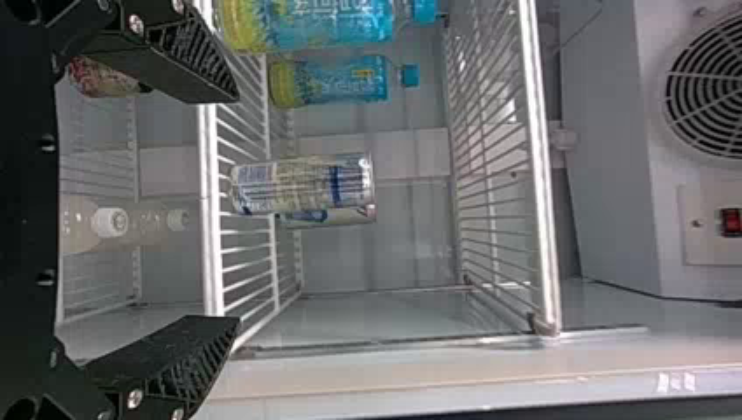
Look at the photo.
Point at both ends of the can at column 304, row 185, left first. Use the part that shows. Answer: column 230, row 191 and column 373, row 180
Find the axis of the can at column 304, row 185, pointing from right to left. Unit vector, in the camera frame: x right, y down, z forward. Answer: [-1.00, 0.08, 0.00]
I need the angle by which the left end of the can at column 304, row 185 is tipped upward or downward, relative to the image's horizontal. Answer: 4 degrees down
